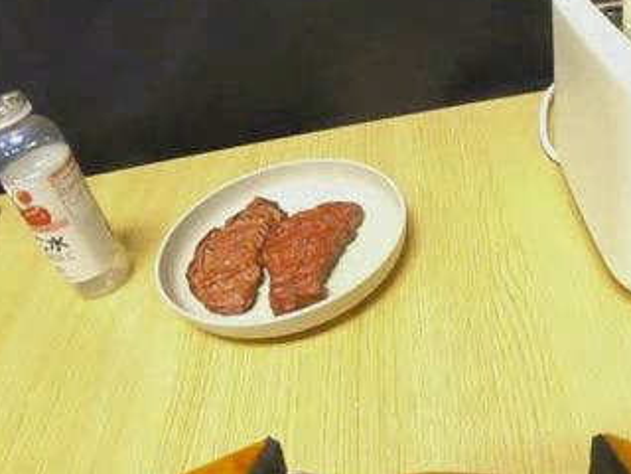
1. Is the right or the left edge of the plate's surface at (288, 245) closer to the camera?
Right.
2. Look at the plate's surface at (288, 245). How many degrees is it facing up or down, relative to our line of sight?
Up by 47°.
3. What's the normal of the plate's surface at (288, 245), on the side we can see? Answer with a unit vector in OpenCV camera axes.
x=-0.27, y=-0.70, z=-0.66
